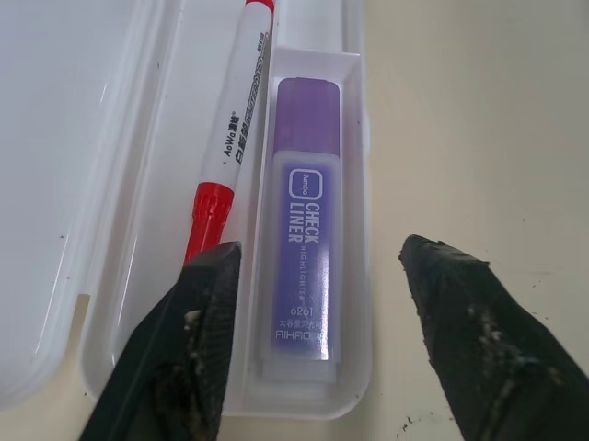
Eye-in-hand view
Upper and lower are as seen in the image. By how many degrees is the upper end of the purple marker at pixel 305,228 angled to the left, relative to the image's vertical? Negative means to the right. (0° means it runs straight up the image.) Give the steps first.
Ends: upper 307,78; lower 303,380
Result: -1
